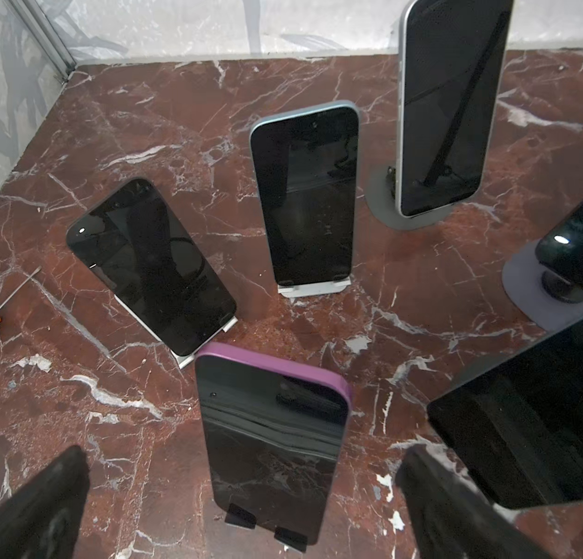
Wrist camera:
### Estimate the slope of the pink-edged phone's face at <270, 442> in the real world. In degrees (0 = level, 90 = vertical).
56 degrees

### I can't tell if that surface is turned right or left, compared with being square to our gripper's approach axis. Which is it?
left

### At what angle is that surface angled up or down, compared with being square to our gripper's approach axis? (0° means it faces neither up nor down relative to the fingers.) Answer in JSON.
{"direction": "down", "degrees": 7}

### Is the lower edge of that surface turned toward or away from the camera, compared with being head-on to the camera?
away

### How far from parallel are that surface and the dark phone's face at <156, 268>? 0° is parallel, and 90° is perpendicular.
43 degrees

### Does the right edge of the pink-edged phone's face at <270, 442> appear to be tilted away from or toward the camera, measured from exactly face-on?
toward

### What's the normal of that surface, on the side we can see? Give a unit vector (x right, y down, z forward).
x=-0.18, y=0.52, z=-0.83

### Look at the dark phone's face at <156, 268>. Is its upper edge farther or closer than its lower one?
closer

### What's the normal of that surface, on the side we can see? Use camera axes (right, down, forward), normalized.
x=0.54, y=0.42, z=-0.73

